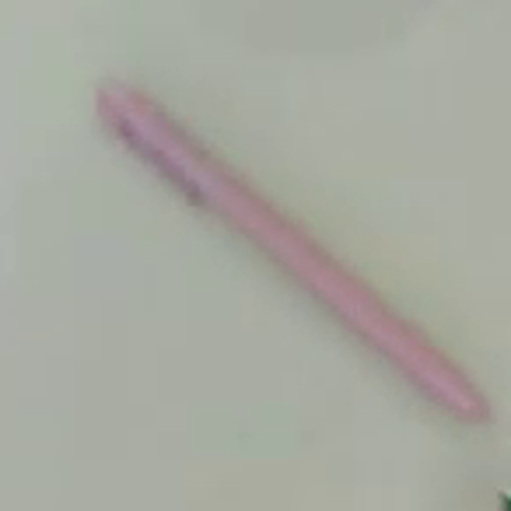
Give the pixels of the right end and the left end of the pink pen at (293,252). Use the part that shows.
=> (486,417) and (99,89)
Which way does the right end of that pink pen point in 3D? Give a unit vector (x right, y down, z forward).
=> (0.71, 0.61, -0.36)
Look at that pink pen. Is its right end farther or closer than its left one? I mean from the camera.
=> Closer.
